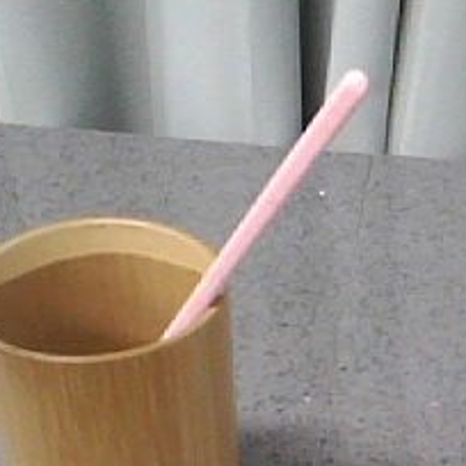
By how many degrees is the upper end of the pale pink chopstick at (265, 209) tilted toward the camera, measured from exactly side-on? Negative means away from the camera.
37

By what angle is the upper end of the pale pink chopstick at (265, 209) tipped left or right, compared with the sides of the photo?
36 deg right

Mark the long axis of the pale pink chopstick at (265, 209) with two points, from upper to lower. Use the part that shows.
(362, 73) and (169, 341)

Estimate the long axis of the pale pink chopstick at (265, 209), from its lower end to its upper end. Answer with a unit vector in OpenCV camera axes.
[0.46, -0.64, -0.62]

